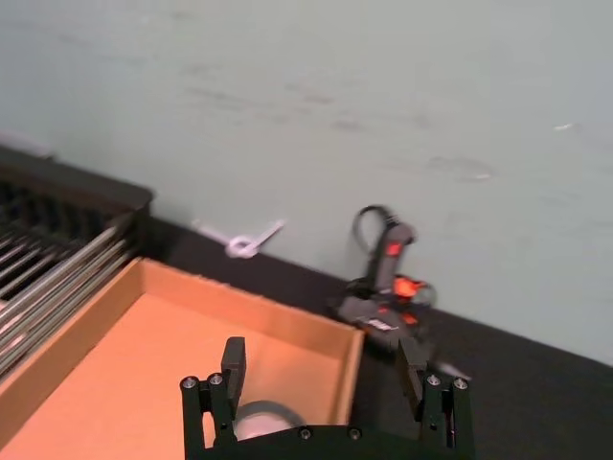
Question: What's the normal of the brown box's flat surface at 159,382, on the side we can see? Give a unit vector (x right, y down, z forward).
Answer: x=0.16, y=-0.81, z=-0.56

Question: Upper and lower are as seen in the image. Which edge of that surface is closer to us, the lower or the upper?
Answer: lower

